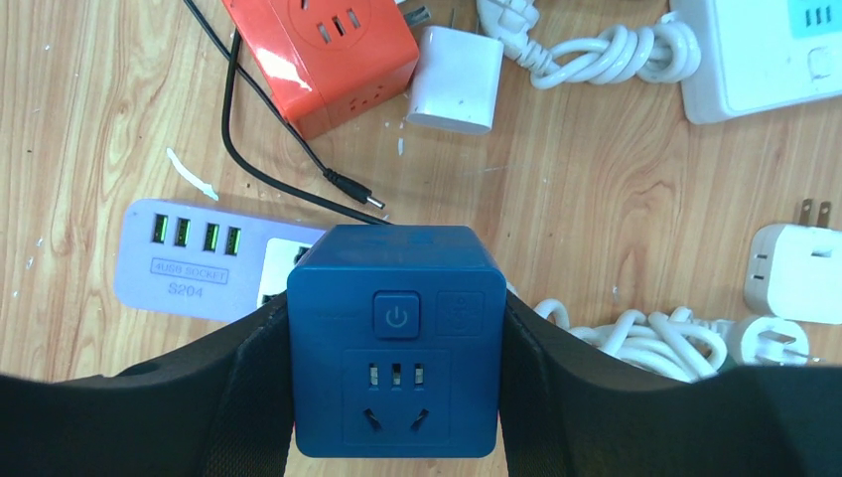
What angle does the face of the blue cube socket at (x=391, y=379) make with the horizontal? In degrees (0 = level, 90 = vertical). 10 degrees
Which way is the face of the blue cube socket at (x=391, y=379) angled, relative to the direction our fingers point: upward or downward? up
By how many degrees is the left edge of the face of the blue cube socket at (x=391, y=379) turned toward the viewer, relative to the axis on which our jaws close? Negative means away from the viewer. 1
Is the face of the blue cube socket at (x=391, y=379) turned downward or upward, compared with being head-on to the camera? down
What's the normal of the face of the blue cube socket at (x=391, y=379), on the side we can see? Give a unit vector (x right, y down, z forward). (0.02, 0.20, -0.98)
